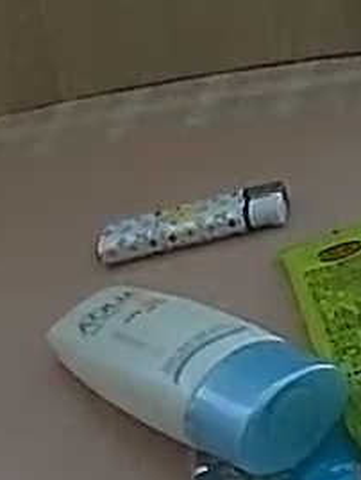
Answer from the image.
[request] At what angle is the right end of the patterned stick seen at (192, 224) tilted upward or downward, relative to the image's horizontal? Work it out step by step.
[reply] Ends: right (291, 202); left (94, 248)
Result: up by 13 deg
